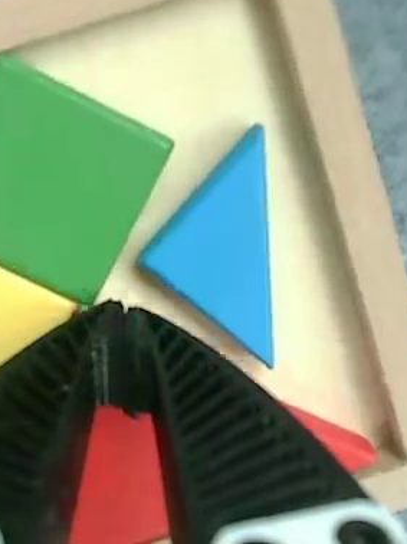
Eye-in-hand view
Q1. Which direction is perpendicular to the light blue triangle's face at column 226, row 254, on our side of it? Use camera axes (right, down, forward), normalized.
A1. (0.13, 0.22, -0.97)

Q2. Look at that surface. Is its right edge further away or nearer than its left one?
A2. further away

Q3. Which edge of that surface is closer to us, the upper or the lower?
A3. the upper edge

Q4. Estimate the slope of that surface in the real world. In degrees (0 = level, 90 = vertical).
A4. 3°

